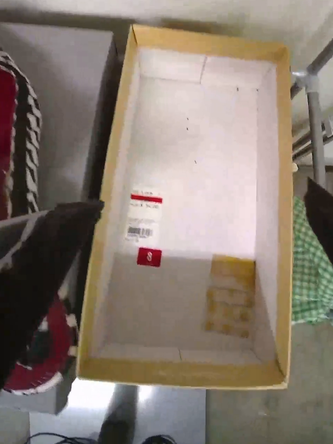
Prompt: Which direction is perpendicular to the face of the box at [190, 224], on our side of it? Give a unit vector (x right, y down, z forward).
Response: (0.05, -0.06, -1.00)

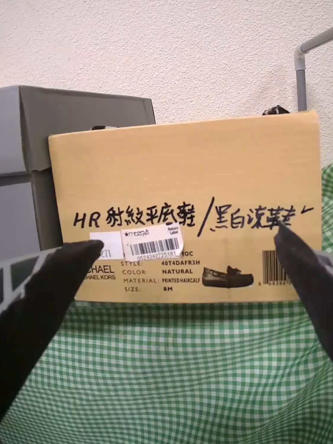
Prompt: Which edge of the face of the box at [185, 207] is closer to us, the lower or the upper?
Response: Upper

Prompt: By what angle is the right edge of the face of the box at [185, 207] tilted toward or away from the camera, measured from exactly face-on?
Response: 5° toward

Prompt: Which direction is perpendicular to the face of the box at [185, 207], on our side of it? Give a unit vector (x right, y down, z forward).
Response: (-0.15, 0.30, -0.94)

